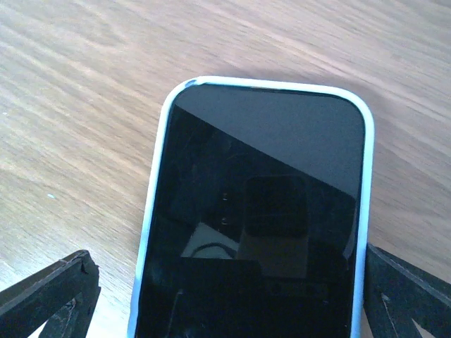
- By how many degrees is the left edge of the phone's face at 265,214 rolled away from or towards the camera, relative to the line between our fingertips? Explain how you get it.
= Normal (right, down, forward): [-0.16, -0.11, -0.98]
Line between the fingertips: [1.00, -0.01, -0.01]
Result: 9° away from the camera
